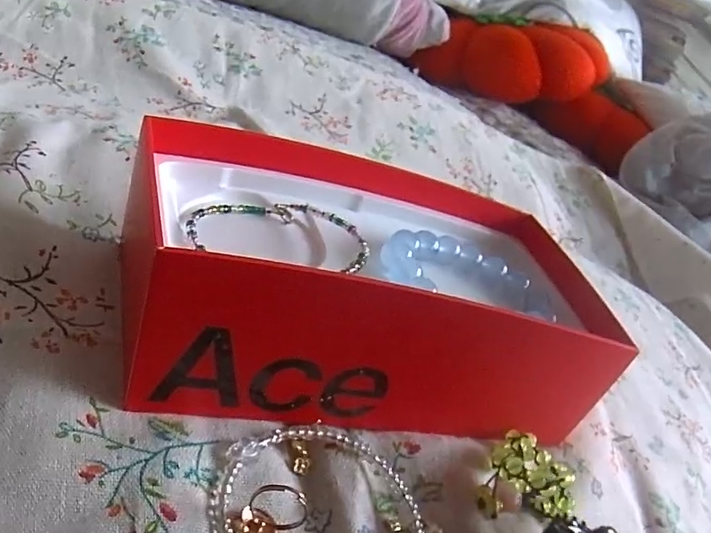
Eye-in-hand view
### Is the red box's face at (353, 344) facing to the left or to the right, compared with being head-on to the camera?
Right

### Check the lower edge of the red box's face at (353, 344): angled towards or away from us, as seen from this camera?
Away

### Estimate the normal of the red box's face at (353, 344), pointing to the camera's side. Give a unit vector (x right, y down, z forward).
x=0.29, y=0.56, z=-0.78

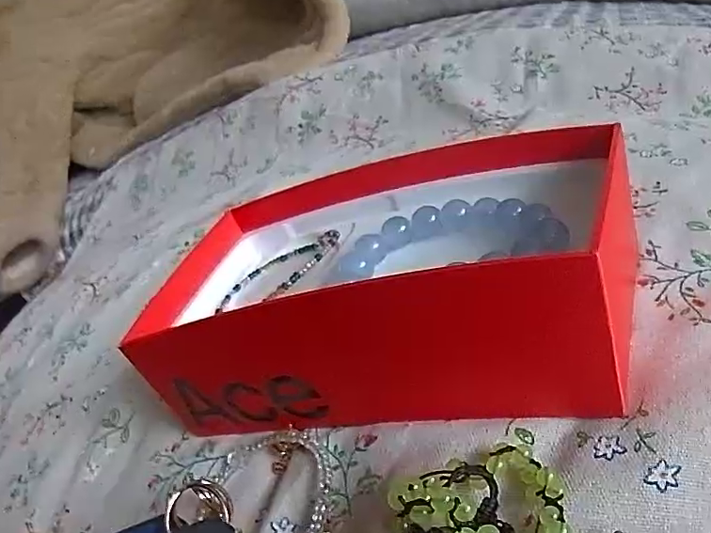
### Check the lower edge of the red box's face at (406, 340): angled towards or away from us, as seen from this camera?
Away

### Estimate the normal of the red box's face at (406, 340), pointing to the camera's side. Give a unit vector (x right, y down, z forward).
x=-0.37, y=0.57, z=-0.74

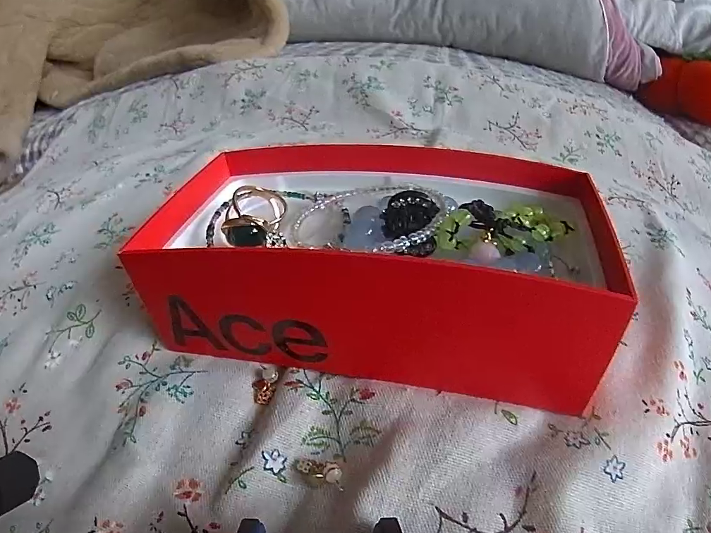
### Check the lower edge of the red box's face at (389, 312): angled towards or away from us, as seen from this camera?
Away

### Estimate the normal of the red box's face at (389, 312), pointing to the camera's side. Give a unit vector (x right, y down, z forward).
x=-0.26, y=0.57, z=-0.78

